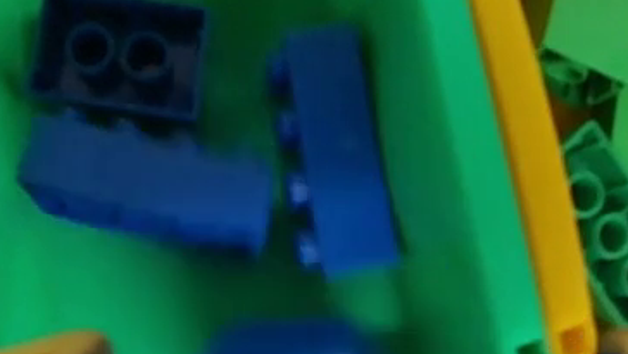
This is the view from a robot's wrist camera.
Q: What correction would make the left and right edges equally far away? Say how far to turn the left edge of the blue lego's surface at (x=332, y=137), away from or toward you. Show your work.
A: Normal (right, down, forward): [0.11, -0.08, -0.99]
Result: Turn it away from me by 8°.
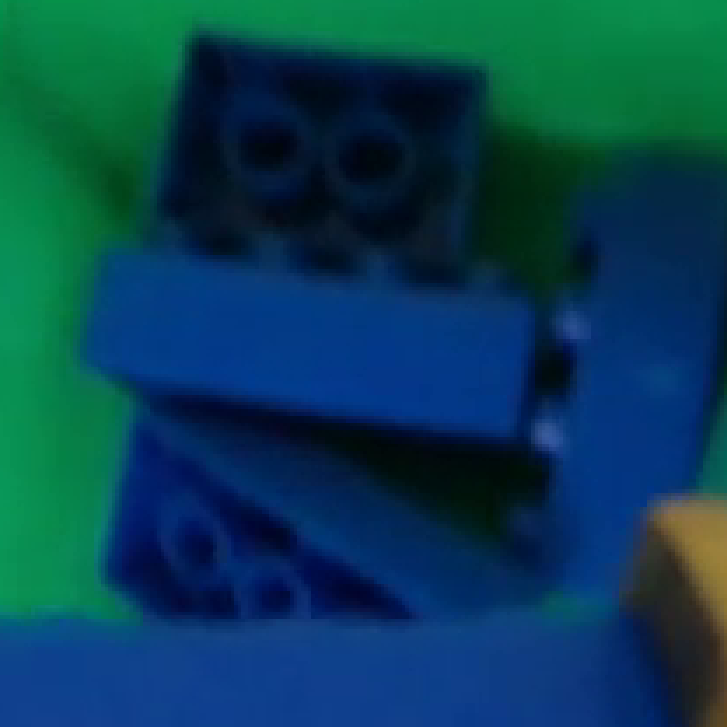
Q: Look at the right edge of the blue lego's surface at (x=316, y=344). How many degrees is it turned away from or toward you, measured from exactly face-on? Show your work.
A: Normal (right, down, forward): [-0.14, -0.14, -0.98]
Result: Toward by 10°.
